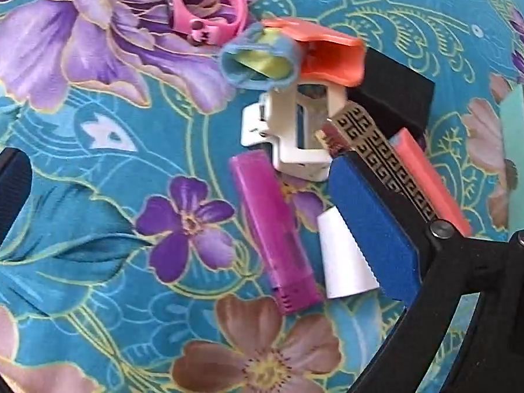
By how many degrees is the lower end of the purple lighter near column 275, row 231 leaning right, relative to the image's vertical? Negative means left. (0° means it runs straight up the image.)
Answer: 19
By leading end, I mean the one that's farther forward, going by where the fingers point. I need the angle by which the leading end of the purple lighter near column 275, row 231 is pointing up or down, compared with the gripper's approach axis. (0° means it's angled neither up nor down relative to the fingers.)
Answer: 36 degrees up
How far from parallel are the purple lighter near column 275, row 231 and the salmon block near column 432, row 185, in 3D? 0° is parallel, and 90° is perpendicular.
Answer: 14 degrees
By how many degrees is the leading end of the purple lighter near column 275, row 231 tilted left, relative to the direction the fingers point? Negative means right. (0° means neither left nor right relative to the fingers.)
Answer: 17
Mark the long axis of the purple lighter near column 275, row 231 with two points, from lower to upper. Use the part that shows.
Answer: column 303, row 310 and column 247, row 151
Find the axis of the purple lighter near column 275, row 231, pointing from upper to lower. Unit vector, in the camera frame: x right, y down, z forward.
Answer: x=0.34, y=0.92, z=-0.17
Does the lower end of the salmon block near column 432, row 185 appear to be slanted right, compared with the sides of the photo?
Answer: yes
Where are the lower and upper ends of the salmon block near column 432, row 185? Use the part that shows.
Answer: column 467, row 237 and column 394, row 135
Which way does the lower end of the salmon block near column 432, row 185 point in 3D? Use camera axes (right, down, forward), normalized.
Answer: x=0.55, y=0.83, z=-0.11
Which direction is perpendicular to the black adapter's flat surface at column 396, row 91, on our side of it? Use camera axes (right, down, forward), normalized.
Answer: x=0.21, y=-0.27, z=-0.94
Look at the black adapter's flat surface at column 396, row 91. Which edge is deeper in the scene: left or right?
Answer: the right edge
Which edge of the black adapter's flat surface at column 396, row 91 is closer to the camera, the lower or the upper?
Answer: the lower edge
